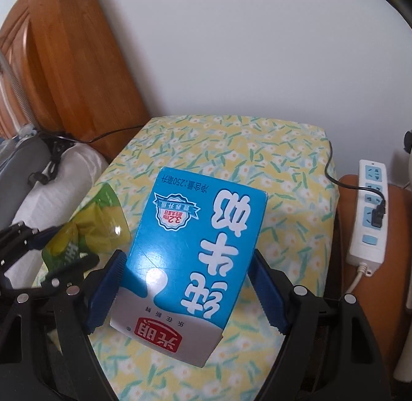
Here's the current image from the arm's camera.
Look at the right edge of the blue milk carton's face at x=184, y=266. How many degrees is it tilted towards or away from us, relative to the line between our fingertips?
14 degrees towards

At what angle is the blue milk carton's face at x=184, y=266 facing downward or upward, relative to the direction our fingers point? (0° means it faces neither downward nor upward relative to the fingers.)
29 degrees up

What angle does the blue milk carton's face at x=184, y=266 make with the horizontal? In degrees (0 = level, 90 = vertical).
21 degrees

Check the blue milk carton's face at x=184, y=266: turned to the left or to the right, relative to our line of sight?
left

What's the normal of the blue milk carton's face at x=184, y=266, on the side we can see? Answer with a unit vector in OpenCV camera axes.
[-0.14, -0.25, -0.96]

